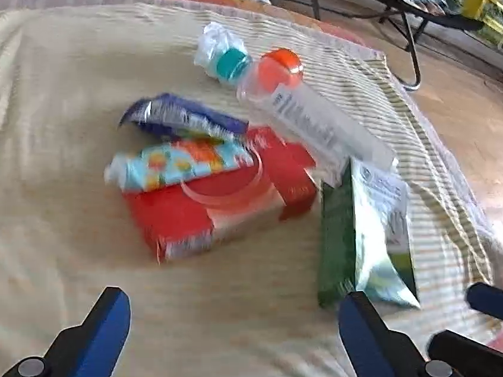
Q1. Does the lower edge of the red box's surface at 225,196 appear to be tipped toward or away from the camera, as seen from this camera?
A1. Toward.

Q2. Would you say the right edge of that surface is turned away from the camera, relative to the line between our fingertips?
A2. Yes.

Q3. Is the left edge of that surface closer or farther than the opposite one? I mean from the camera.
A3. Closer.

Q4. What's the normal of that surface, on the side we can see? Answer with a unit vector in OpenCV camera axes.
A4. x=0.34, y=-0.60, z=-0.72

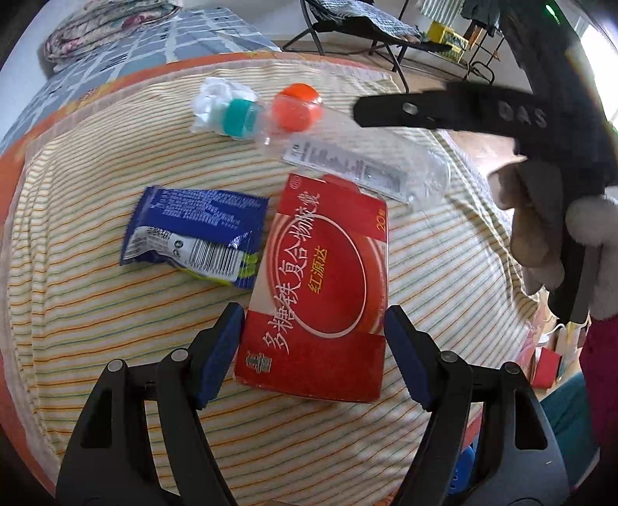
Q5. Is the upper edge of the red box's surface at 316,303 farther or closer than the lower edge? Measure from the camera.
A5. Farther.

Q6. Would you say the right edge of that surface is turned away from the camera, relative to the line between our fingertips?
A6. Yes.

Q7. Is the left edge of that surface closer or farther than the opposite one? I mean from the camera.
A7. Closer.

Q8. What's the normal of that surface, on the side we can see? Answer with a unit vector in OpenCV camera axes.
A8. x=0.23, y=-0.42, z=-0.88

